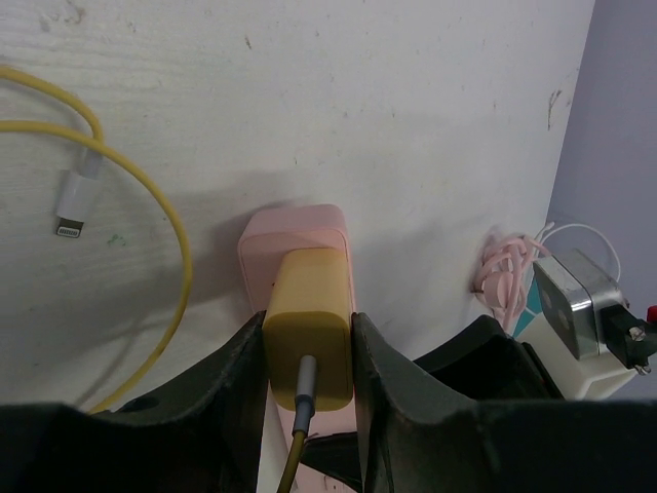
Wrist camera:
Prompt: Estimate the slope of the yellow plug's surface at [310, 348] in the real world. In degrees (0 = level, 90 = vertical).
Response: 51 deg

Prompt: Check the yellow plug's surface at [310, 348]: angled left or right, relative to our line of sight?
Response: left

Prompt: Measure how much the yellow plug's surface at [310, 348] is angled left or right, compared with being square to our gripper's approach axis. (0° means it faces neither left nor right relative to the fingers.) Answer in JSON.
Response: {"direction": "left", "degrees": 5}

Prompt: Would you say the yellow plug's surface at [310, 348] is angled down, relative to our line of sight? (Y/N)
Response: Y

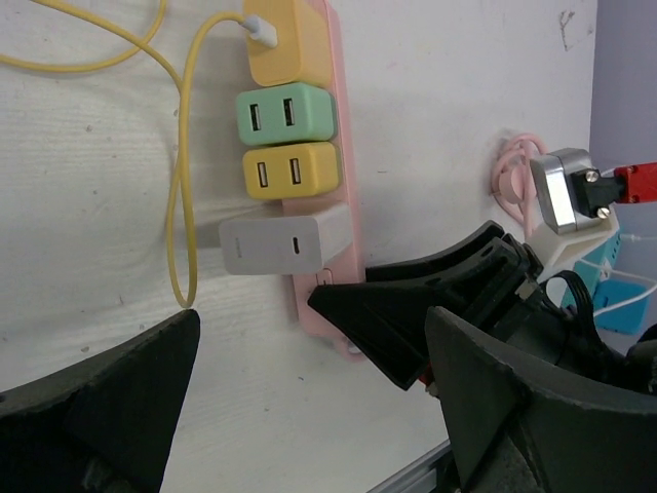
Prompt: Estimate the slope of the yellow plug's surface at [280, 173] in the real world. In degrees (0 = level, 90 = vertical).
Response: 54 deg

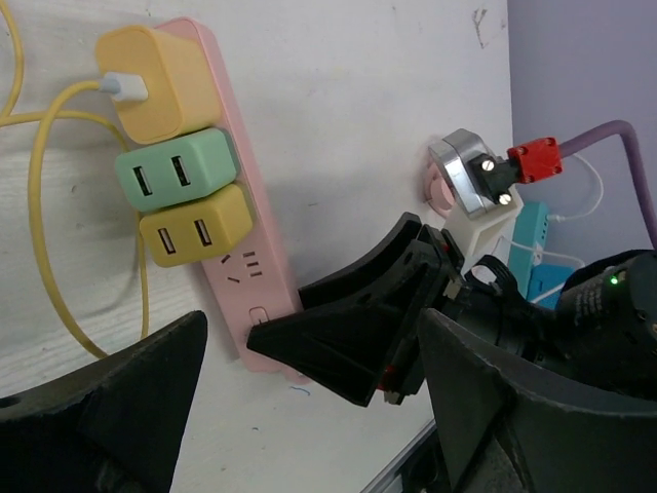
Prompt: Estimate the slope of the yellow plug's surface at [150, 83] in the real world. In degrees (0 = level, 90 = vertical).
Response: 46 deg

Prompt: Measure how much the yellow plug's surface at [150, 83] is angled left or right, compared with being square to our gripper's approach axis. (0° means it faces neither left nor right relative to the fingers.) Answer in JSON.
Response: {"direction": "left", "degrees": 1}

